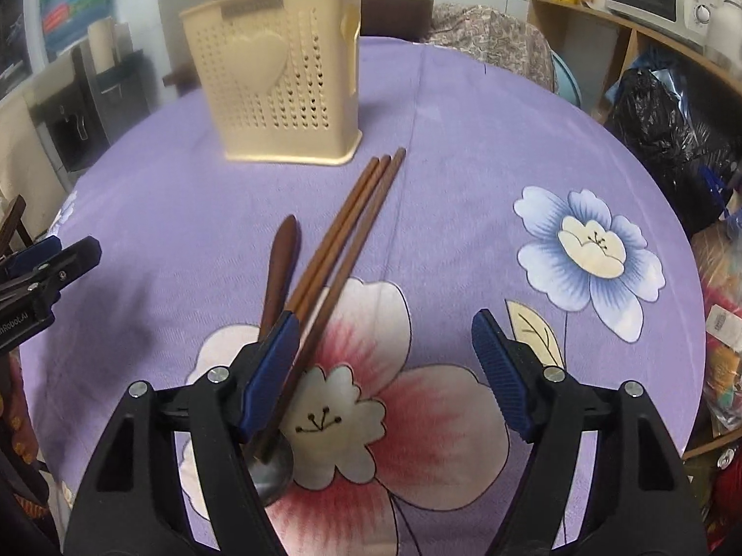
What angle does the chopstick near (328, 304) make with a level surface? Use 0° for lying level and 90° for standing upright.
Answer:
0 degrees
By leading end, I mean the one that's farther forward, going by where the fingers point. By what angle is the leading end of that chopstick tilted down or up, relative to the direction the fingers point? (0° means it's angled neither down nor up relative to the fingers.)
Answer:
up by 35 degrees
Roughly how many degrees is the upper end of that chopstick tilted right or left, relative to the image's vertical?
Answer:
right by 25 degrees
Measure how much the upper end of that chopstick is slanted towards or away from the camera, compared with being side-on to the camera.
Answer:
away by 32 degrees
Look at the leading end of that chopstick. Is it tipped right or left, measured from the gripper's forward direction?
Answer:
right
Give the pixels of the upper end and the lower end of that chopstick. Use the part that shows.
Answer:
(404, 148) and (259, 459)
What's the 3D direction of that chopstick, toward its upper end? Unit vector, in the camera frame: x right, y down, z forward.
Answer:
(0.33, -0.80, 0.50)
